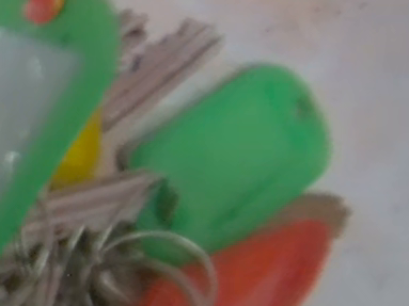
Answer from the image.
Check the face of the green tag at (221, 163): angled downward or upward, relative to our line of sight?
up
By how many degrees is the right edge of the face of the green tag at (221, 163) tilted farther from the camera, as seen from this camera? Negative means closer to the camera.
56
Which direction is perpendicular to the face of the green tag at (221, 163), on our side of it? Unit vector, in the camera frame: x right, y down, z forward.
(0.80, -0.20, -0.56)
